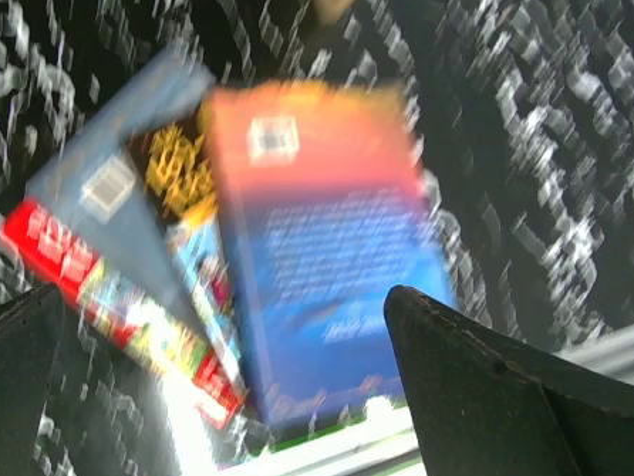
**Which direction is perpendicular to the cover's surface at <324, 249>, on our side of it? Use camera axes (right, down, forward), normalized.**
x=0.45, y=-0.18, z=-0.87

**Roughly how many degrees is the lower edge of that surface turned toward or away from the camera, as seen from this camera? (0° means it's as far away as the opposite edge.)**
Toward by 10°.

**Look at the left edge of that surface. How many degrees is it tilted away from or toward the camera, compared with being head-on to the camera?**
Toward by 28°.

